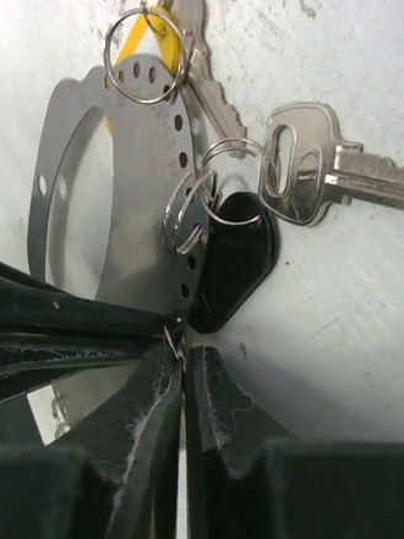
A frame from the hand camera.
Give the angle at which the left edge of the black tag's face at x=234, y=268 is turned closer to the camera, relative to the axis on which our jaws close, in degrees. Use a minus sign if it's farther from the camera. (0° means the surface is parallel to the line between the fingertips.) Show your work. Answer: Normal (right, down, forward): [-0.82, 0.13, -0.56]
Line between the fingertips: [1.00, 0.00, 0.02]
Result: -56
